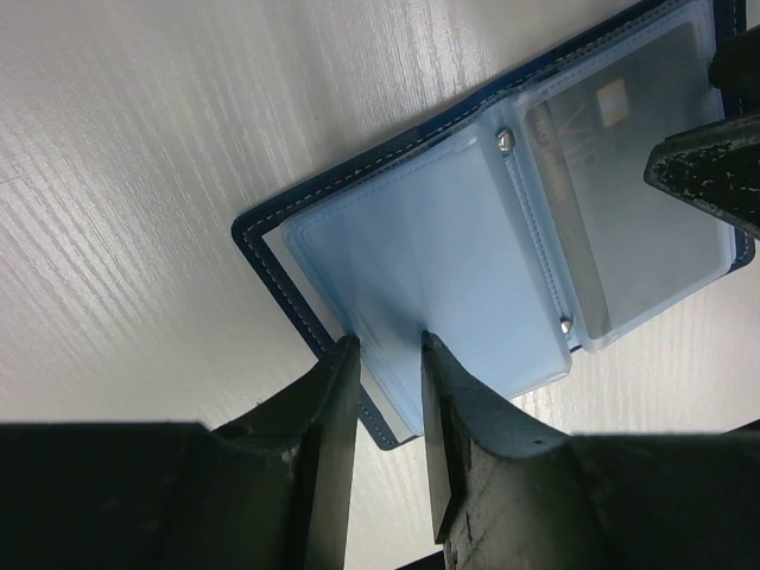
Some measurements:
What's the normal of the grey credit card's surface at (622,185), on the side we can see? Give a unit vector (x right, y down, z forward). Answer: [0.24, 0.42, -0.88]
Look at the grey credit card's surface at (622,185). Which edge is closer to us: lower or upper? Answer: Upper.
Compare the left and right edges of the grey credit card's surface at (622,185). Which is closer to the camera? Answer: Left.
